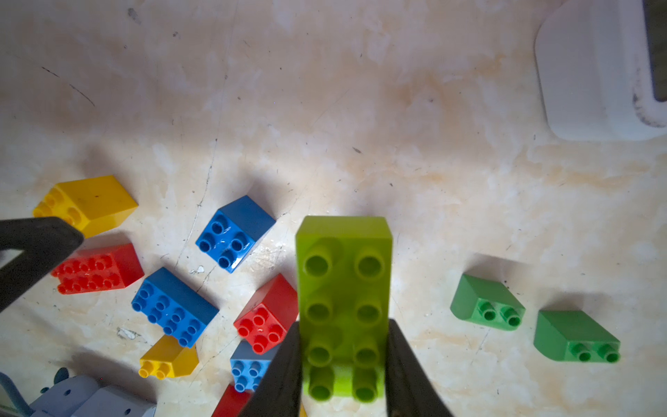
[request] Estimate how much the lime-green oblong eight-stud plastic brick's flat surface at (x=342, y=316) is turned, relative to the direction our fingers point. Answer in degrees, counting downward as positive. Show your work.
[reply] Normal (right, down, forward): x=-0.07, y=0.19, z=-0.98
Fingers: x=0.02, y=-0.46, z=0.89
Result: -16
